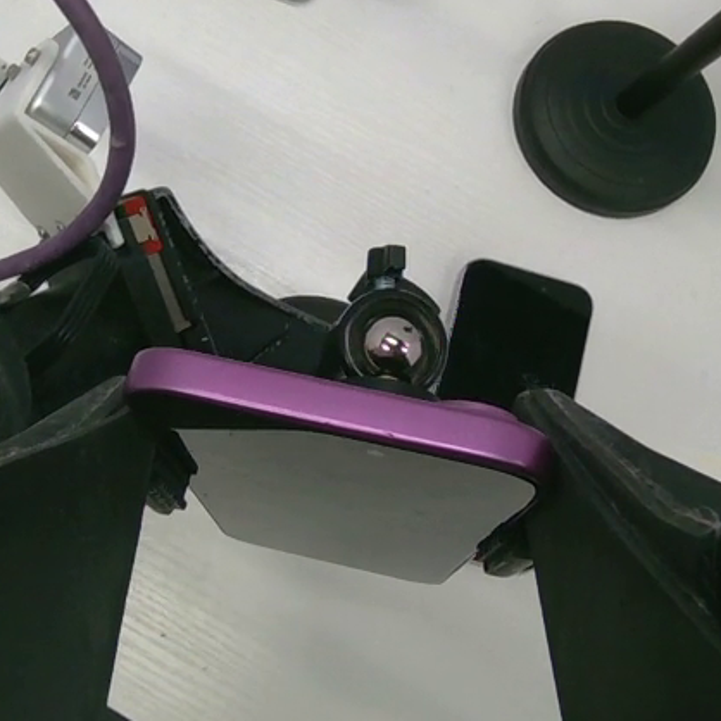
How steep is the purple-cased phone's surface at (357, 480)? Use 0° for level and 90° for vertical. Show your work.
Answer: Normal (right, down, forward): [-0.17, 0.88, -0.44]
Up: [0.13, -0.11, -0.99]
Result: 72 degrees
